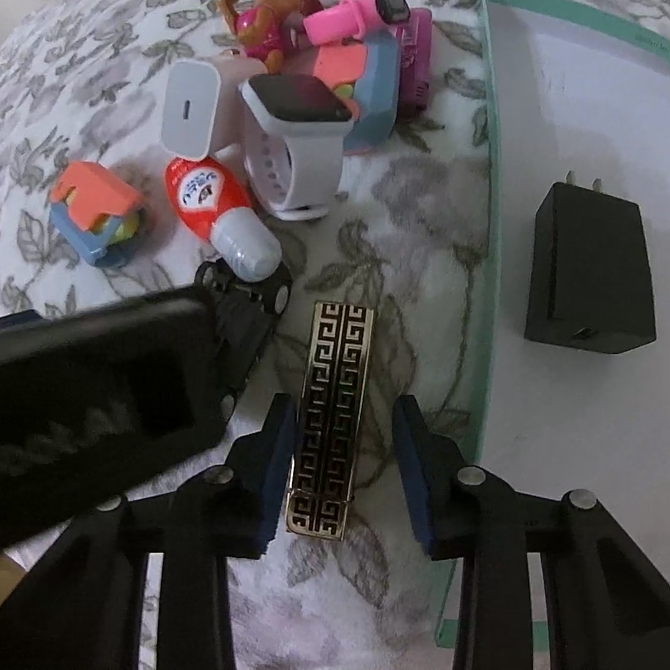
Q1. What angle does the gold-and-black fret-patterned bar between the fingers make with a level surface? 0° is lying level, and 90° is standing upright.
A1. 1°

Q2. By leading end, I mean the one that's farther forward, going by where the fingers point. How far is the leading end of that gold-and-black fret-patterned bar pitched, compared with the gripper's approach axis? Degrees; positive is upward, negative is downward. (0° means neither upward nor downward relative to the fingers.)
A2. 65

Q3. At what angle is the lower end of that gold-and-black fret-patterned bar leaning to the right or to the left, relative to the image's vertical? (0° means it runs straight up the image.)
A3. 7° left

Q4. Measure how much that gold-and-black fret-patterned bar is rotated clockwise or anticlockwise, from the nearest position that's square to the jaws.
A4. 7° clockwise

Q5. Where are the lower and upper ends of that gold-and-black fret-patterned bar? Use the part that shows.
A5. (314, 538) and (342, 302)

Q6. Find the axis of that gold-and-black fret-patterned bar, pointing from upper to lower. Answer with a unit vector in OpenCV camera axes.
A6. [-0.12, 0.99, -0.11]

